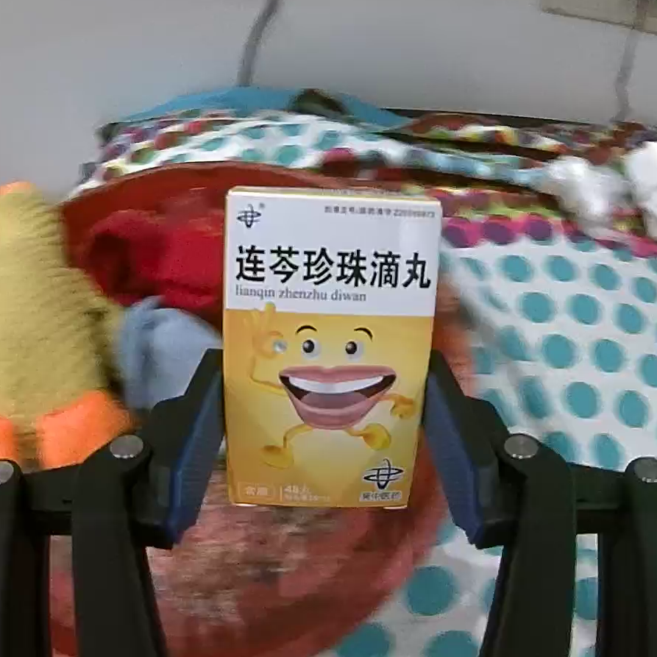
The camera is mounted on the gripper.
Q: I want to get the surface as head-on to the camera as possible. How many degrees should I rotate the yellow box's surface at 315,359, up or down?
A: Turn it up by 18 degrees.
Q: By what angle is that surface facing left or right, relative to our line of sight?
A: 0 degrees.
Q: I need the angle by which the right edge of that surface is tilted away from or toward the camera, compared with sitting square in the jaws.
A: 0 degrees.
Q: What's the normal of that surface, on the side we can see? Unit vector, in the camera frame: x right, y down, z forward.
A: (0.02, 0.25, -0.97)
